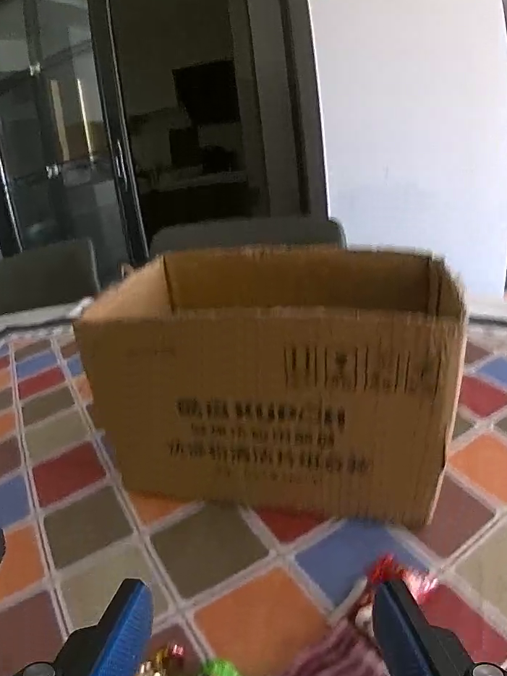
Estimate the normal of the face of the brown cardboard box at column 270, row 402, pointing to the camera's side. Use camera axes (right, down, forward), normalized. x=-0.27, y=0.45, z=-0.85
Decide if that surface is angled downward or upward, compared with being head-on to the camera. down
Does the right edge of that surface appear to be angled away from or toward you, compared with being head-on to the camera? toward
